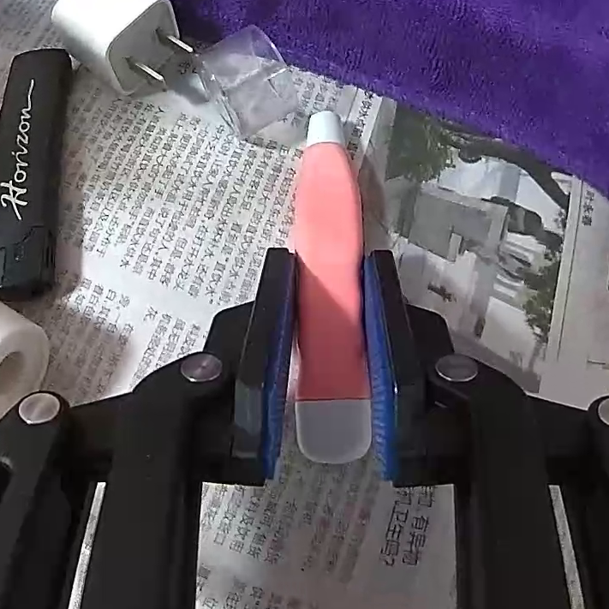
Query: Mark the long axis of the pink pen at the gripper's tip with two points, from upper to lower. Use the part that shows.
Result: (325, 111) and (336, 463)
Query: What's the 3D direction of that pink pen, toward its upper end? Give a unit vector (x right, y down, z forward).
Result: [-0.01, -0.96, 0.29]
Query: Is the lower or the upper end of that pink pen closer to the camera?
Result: lower
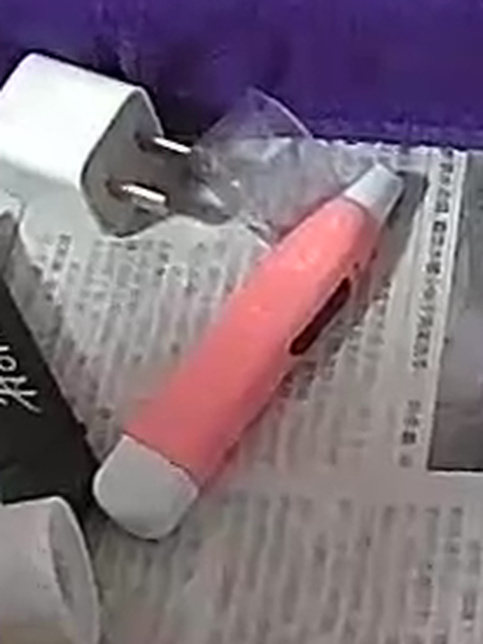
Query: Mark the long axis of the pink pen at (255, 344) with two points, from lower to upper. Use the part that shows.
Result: (119, 525) and (393, 164)
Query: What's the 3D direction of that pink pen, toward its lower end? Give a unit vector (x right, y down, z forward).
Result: [-0.59, 0.77, -0.25]
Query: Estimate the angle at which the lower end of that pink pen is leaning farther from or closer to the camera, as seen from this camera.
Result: 14 degrees closer
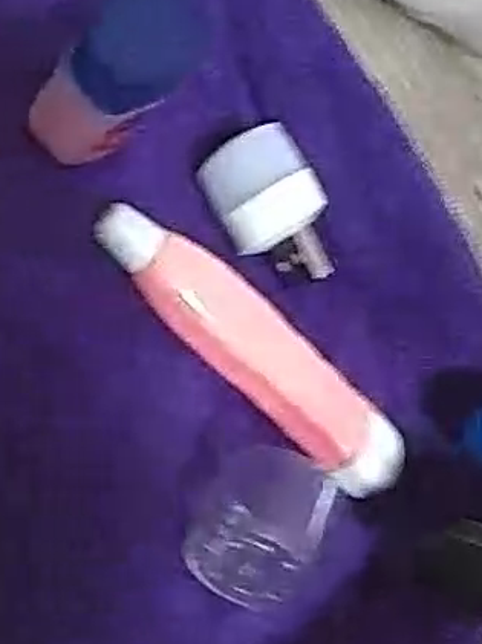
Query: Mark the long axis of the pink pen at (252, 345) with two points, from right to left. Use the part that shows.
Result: (392, 483) and (102, 213)
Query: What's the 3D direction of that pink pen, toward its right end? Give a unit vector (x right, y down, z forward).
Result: [0.72, 0.61, 0.33]
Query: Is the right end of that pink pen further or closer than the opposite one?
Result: further
